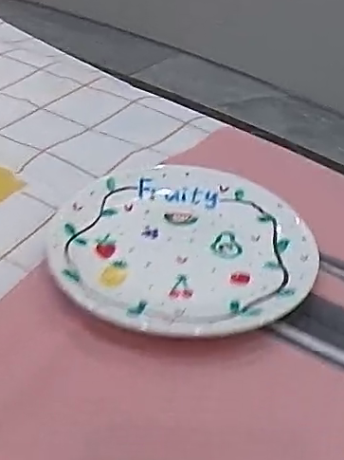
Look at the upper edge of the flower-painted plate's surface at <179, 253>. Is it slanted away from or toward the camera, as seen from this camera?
away

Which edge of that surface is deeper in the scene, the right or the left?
right

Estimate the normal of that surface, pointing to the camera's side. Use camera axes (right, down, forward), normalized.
(0.12, -0.80, -0.58)

